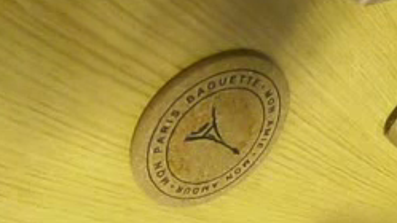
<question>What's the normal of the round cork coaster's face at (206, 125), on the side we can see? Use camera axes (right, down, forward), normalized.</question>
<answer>(0.52, 0.34, -0.78)</answer>
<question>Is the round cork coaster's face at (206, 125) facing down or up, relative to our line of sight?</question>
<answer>down</answer>
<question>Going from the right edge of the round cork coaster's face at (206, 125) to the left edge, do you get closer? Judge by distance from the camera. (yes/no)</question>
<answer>yes</answer>
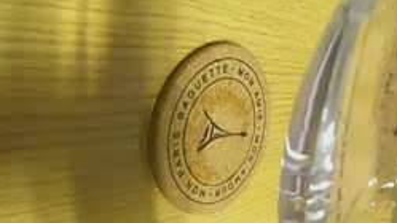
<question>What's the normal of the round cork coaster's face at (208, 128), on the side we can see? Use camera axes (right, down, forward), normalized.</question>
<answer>(0.71, 0.02, -0.71)</answer>
